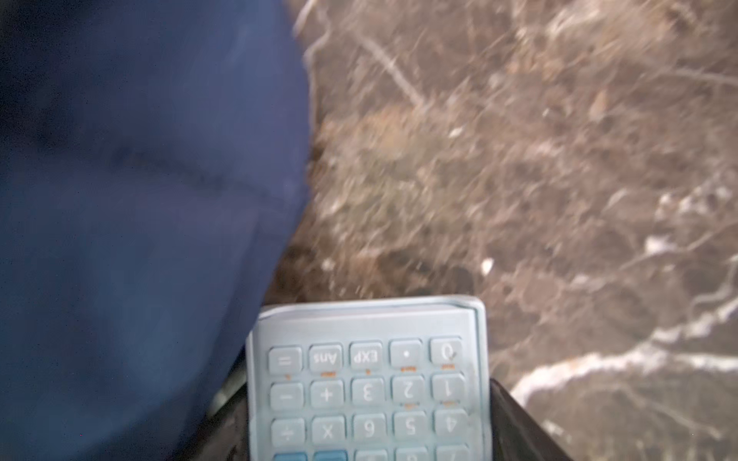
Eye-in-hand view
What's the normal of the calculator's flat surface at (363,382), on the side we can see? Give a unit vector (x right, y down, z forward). (0.06, -0.10, -0.99)
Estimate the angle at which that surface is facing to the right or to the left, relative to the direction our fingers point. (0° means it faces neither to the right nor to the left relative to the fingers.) 3° to the right
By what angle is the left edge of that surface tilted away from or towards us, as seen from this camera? 2° towards us
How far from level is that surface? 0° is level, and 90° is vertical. 4°
